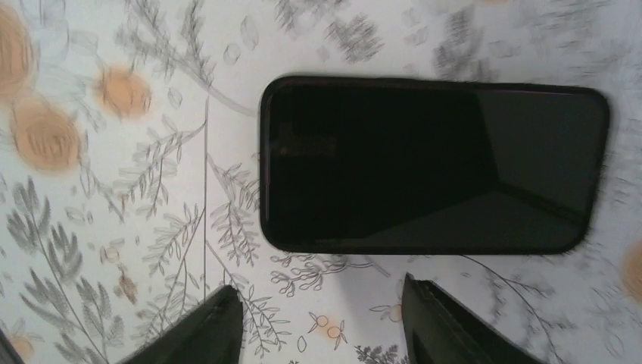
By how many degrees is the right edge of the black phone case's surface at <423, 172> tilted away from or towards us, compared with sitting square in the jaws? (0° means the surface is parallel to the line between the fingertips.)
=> away from us by 6 degrees
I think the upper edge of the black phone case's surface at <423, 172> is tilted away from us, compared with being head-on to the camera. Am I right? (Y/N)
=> N
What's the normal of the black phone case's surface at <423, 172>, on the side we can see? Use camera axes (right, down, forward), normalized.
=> [0.07, 0.19, -0.98]
